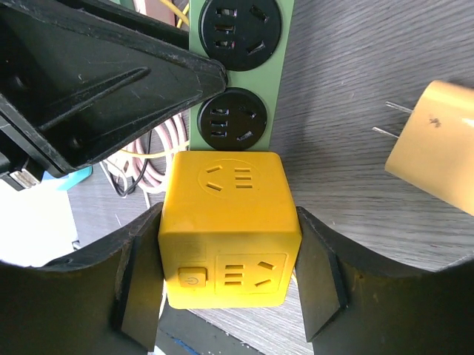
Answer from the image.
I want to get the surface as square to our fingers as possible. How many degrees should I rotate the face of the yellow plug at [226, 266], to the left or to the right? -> turn it 5° to the left
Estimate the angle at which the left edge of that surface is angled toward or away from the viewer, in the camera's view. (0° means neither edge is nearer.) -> 4° toward the viewer
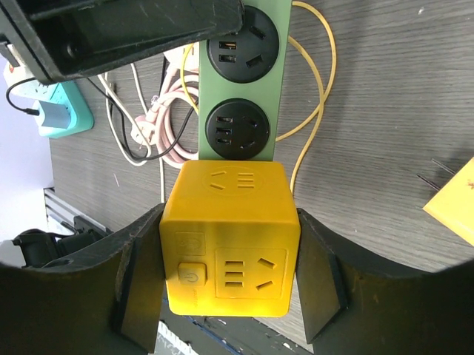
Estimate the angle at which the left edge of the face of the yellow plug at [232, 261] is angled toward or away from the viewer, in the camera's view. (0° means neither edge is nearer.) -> 0°
